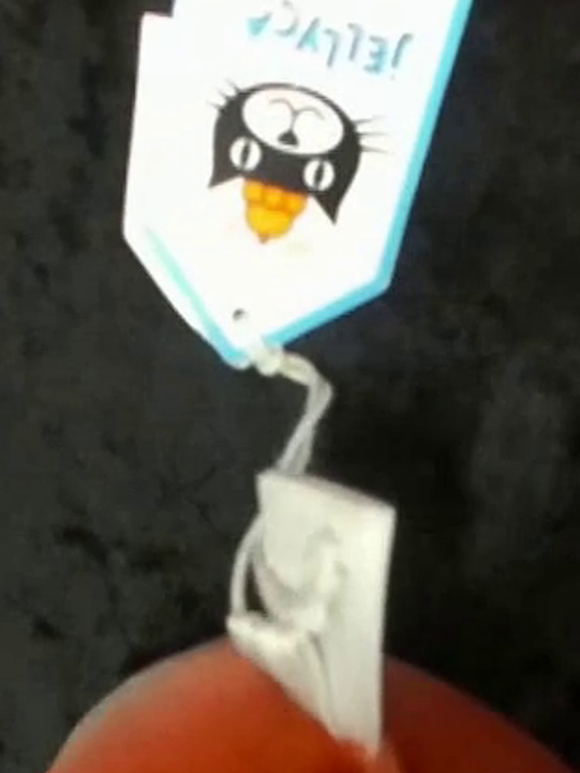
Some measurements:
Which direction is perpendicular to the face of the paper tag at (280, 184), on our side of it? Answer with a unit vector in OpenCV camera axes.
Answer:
x=-0.03, y=0.28, z=-0.96
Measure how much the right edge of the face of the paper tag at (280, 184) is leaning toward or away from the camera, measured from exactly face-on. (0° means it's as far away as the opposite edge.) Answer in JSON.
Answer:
{"direction": "toward", "degrees": 2}
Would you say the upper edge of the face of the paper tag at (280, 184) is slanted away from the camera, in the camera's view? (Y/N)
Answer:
N
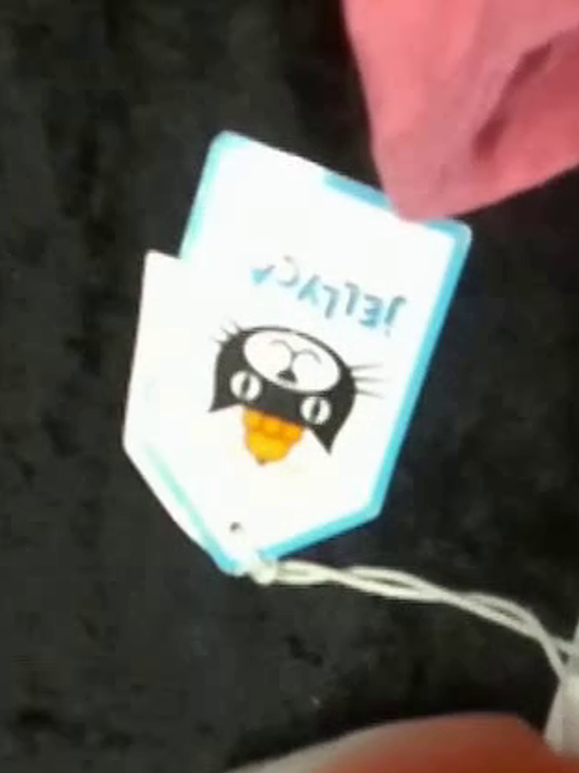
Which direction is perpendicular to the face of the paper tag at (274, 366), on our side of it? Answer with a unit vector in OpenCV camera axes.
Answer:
x=-0.09, y=0.22, z=-0.97
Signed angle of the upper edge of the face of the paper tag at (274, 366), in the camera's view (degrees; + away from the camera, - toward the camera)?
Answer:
-12
